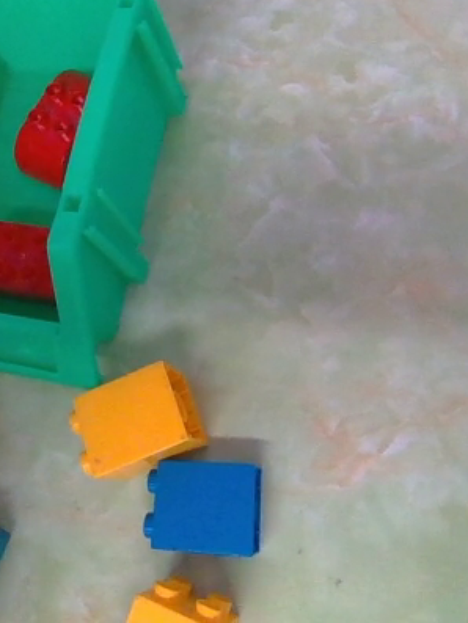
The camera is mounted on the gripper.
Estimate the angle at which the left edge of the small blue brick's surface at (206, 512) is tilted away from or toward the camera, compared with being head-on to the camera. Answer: away by 14°
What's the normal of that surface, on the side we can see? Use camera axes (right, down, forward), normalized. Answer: [-0.20, -0.26, -0.94]
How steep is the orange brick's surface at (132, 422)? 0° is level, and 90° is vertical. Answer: 1°
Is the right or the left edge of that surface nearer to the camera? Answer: right
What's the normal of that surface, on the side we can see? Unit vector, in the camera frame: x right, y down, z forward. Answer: [-0.20, -0.25, -0.95]
